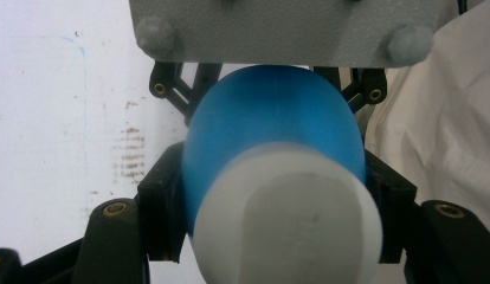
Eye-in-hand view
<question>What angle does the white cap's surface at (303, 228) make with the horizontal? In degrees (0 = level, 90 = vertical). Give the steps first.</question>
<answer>Normal (right, down, forward): x=0.04, y=0.06, z=-1.00
Up: x=0.01, y=0.03, z=-1.00
Result: 3°</answer>
